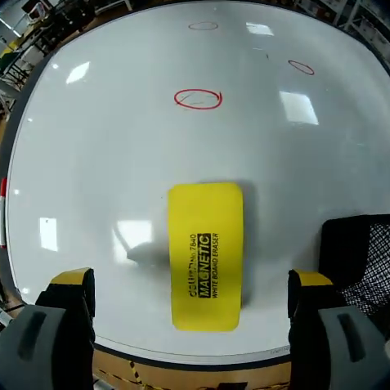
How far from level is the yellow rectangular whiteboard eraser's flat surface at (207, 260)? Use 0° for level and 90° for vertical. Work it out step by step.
Normal (right, down, forward): x=-0.14, y=-0.12, z=-0.98
Up: x=-0.10, y=-0.11, z=-0.99
Result: 3 degrees

